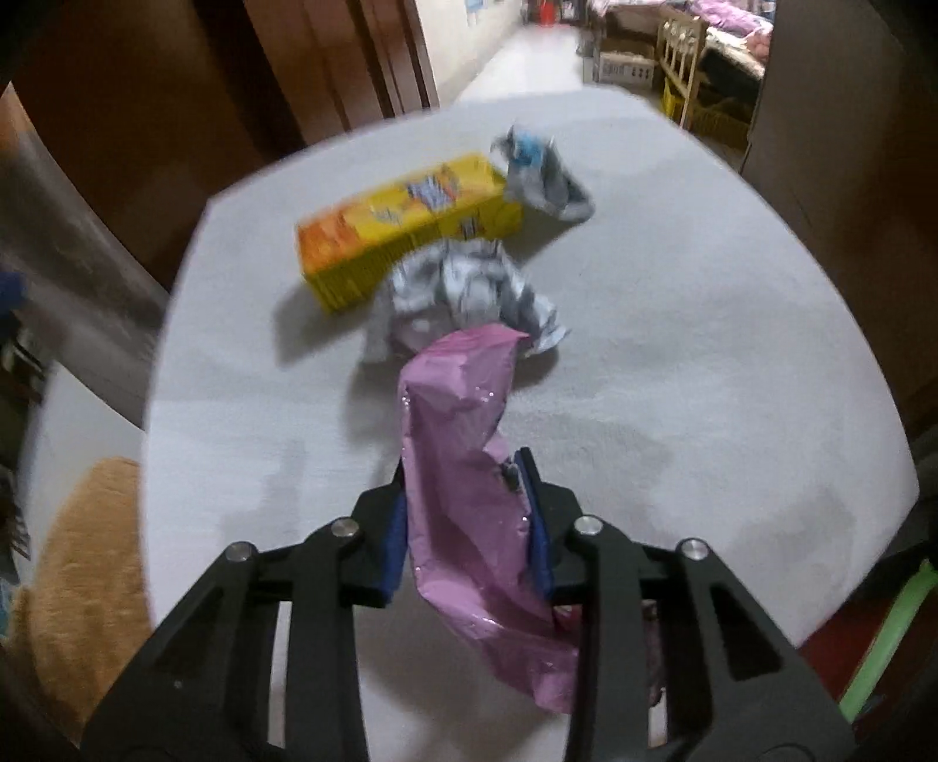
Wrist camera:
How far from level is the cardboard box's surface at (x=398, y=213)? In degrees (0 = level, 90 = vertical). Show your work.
Normal (right, down, forward): (-0.07, -0.45, -0.89)
Up: (-0.13, -0.42, -0.90)
Result: 4°
